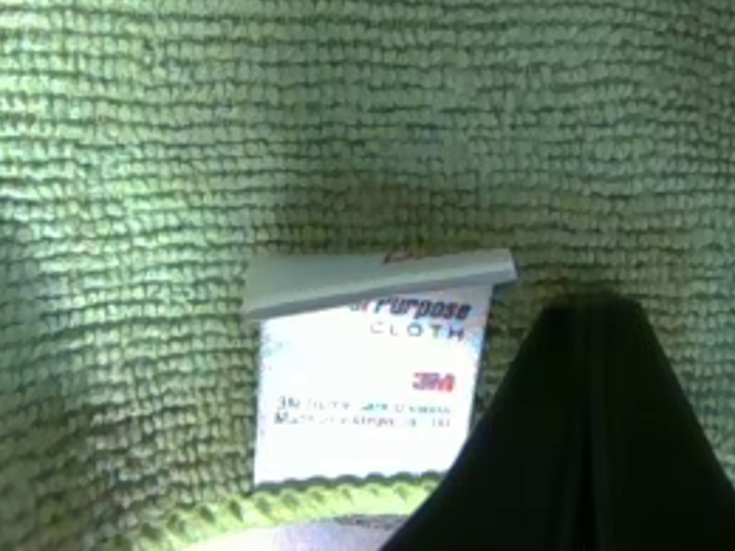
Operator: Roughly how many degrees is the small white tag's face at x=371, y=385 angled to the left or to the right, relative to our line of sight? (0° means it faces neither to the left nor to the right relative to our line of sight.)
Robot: 3 degrees left
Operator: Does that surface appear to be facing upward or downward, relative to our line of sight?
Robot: down
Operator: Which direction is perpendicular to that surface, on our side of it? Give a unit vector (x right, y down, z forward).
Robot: [-0.06, 0.53, -0.84]
